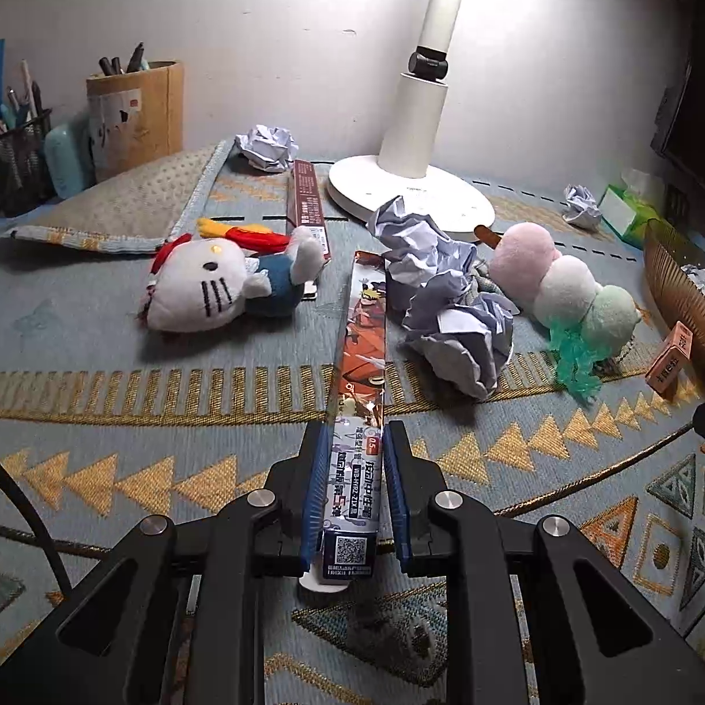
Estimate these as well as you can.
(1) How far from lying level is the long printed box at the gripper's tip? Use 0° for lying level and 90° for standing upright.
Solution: 0 deg.
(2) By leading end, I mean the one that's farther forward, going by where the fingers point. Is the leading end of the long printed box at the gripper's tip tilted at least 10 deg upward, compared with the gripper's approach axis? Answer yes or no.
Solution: Yes.
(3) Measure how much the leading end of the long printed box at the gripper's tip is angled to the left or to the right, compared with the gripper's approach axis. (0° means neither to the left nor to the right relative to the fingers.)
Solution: To the right by 6 deg.
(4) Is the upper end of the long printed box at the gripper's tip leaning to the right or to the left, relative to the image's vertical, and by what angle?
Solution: To the right by 5 deg.
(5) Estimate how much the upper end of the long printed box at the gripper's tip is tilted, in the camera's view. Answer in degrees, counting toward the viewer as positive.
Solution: -38
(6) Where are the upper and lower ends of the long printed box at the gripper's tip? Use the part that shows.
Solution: column 372, row 252 and column 341, row 582
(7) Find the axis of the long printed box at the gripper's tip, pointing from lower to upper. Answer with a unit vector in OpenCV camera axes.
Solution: [0.09, -0.76, 0.65]
